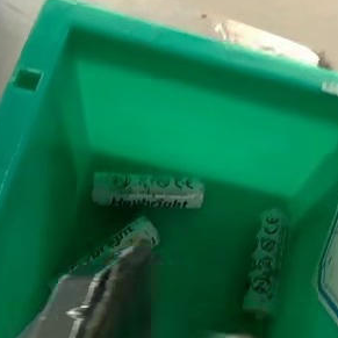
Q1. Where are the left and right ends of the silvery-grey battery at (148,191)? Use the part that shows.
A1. (92,189) and (203,194)

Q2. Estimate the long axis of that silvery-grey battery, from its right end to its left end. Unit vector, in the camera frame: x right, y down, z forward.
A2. (-1.00, -0.05, -0.01)

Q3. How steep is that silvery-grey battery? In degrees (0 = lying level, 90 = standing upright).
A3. 3°

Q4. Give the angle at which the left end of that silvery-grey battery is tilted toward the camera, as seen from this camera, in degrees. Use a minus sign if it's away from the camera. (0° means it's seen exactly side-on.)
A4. -2

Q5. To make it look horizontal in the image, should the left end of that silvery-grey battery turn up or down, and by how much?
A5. Turn it down by 3°

